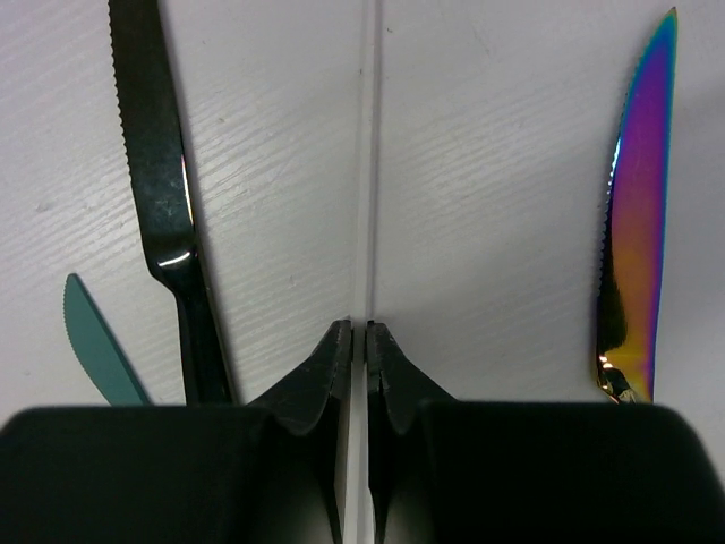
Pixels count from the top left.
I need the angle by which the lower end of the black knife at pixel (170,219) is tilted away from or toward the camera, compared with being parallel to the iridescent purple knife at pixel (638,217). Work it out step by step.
Ends: lower (214,408); upper (121,0)
Axis, upper to lower (right, down, forward): (0.17, 0.97, 0.15)
Other ends: lower (619,402); upper (659,11)
Other axis, upper to lower: (-0.02, 0.99, 0.14)
Result: toward by 4°
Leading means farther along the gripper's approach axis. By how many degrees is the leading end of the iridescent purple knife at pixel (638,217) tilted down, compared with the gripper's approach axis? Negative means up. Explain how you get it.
Ends: upper (659,11); lower (619,402)
Axis, lower to upper (right, down, forward): (0.02, -0.99, -0.14)
Fingers: (0.00, -0.76, 0.65)
Result: -49
